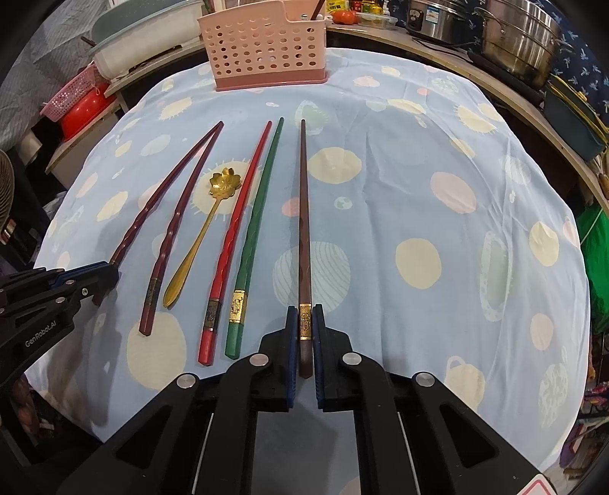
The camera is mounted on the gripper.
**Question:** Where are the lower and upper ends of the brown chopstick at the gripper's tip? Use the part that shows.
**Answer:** [306, 379] and [302, 119]

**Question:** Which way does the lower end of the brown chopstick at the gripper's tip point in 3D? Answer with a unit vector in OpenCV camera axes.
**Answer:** (0.01, 0.84, -0.54)

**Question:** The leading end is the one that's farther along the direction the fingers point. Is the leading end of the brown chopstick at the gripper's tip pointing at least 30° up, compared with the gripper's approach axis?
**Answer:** yes

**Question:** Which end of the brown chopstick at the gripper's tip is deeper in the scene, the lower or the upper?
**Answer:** upper

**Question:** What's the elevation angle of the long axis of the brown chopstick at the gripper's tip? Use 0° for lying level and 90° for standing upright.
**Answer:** 2°

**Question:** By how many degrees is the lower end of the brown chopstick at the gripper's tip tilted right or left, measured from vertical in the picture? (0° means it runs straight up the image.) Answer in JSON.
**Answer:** {"direction": "right", "degrees": 1}

